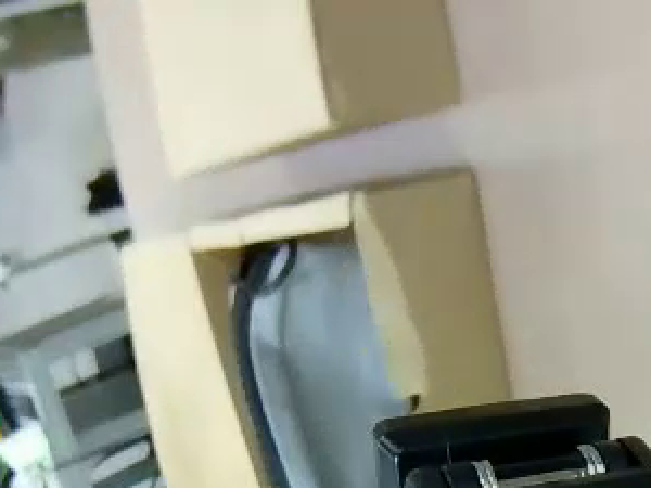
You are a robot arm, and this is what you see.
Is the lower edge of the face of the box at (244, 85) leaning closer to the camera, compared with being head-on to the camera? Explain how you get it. Normal (right, down, forward): (-0.78, 0.21, -0.59)
Result: no
